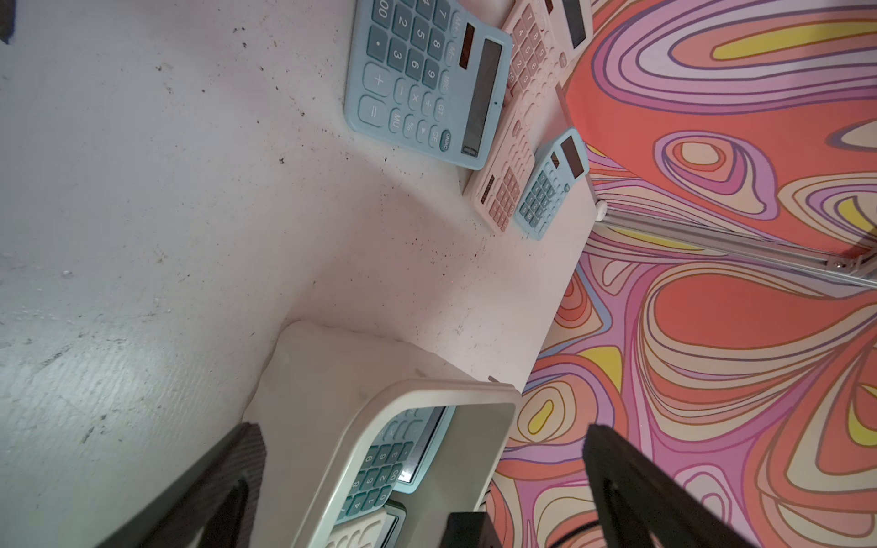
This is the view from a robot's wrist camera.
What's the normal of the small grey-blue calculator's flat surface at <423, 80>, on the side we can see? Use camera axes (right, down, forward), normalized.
[0.61, 0.32, -0.73]

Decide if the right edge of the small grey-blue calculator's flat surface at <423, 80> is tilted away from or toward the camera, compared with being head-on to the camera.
away

